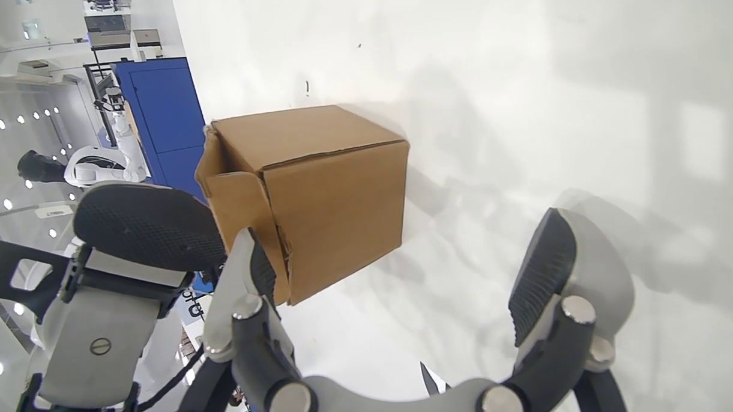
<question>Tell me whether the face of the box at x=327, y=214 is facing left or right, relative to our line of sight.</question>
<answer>right</answer>
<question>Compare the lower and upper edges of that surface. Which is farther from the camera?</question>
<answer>lower</answer>
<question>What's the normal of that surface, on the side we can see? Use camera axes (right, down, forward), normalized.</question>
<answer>x=0.59, y=0.40, z=-0.70</answer>
